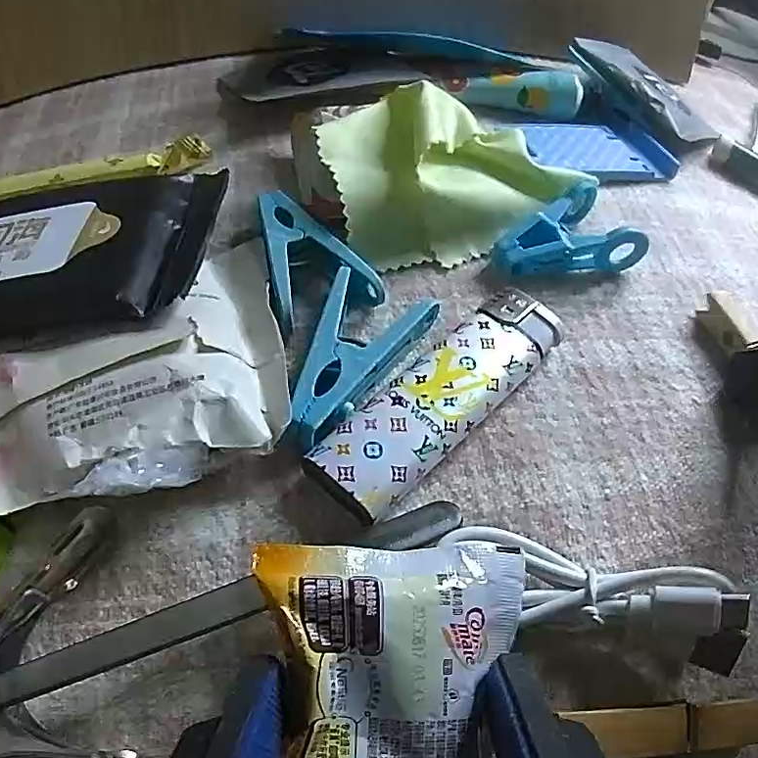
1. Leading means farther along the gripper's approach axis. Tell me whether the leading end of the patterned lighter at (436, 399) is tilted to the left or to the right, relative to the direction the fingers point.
Right.
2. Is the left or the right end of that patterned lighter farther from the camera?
The right end.
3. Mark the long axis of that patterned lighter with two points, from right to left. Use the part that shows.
(543, 301) and (330, 498)
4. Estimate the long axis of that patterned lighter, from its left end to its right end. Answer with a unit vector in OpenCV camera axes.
(0.67, -0.58, 0.46)
